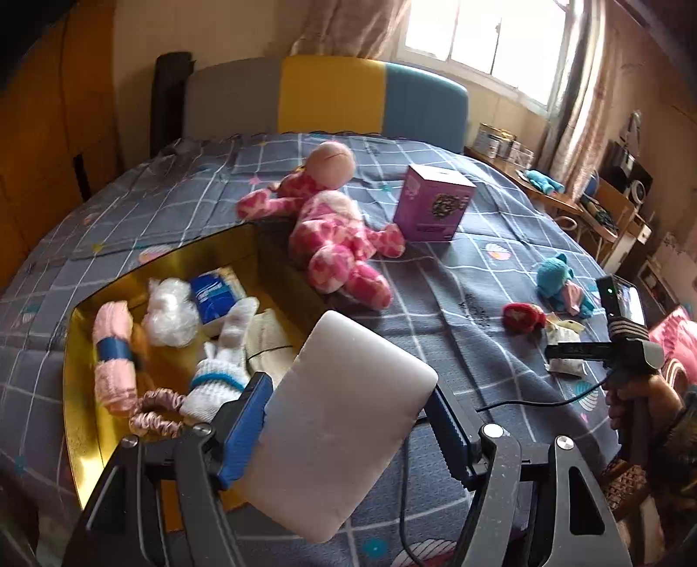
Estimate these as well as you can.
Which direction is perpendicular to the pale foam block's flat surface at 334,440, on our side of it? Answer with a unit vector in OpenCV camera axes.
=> [-0.01, -0.39, -0.92]
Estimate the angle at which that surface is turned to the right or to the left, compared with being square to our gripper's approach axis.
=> 2 degrees to the left.
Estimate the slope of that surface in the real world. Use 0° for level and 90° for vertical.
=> 24 degrees.
